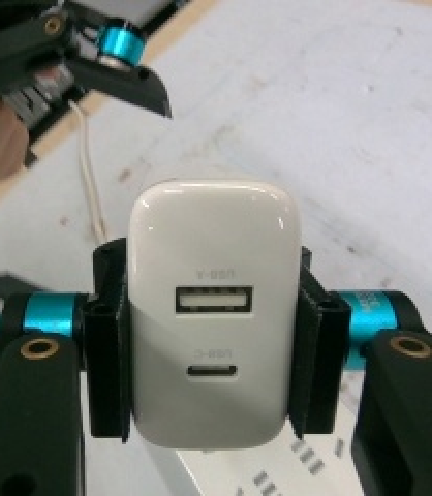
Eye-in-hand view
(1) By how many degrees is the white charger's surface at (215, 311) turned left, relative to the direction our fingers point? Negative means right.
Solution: 2
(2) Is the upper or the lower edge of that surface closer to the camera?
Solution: The upper edge.
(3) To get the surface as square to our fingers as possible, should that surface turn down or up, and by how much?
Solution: Turn it 8 degrees down.
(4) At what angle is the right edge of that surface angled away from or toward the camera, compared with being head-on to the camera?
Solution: 6 degrees away from the camera.
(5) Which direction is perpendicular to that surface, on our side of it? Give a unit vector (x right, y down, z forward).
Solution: x=0.11, y=0.17, z=-0.98
